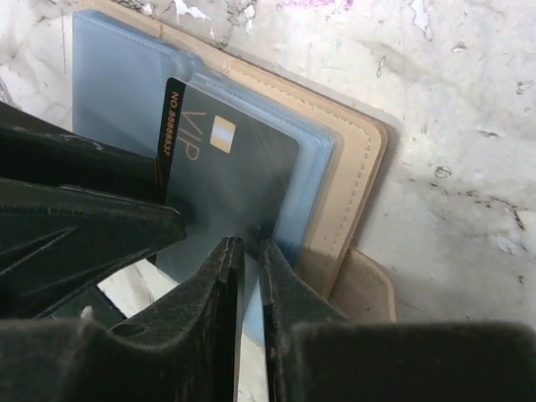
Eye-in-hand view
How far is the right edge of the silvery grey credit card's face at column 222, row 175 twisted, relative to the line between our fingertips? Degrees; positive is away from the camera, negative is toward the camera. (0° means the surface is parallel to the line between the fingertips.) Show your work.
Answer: Normal (right, down, forward): [-0.57, 0.28, -0.77]
Line between the fingertips: [1.00, -0.01, -0.01]
Result: -34
